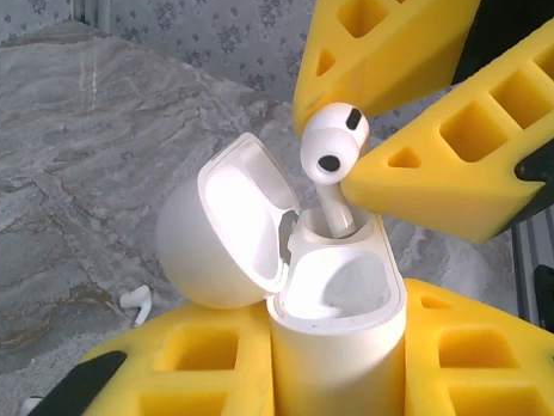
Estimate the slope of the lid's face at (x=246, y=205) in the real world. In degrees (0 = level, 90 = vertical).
31°
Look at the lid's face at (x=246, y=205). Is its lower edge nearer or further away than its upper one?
Nearer
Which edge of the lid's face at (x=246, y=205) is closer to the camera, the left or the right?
Left
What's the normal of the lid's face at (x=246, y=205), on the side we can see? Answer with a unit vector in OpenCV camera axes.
(0.68, -0.52, -0.52)
